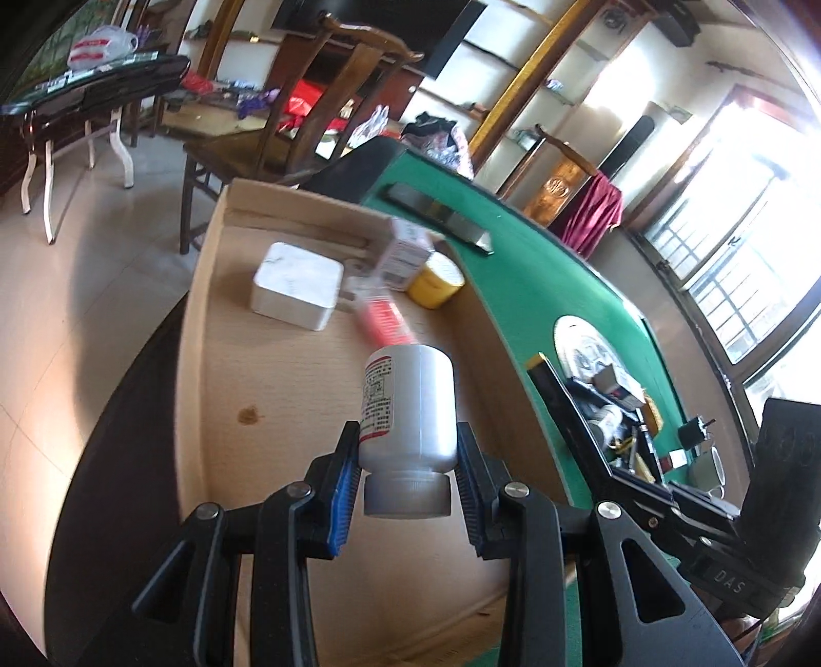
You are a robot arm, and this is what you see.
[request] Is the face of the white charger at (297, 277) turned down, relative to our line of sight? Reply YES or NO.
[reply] NO
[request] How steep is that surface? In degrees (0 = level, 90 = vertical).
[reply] 2°
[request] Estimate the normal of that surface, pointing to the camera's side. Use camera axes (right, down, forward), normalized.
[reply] (0.52, -0.55, -0.65)
